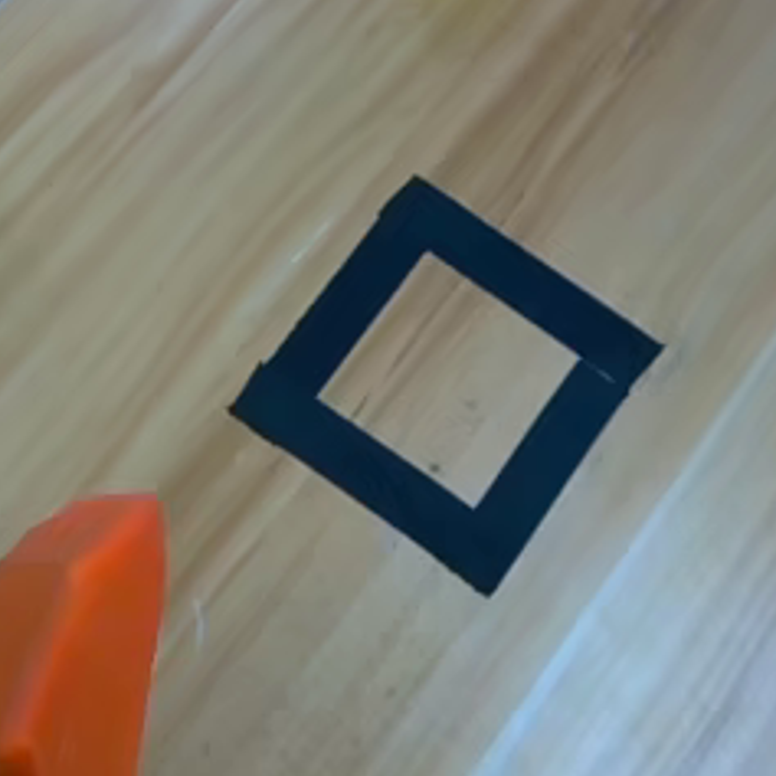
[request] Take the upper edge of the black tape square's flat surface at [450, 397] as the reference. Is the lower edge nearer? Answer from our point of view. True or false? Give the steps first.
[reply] Normal (right, down, forward): (-0.02, -0.27, -0.96)
Result: true
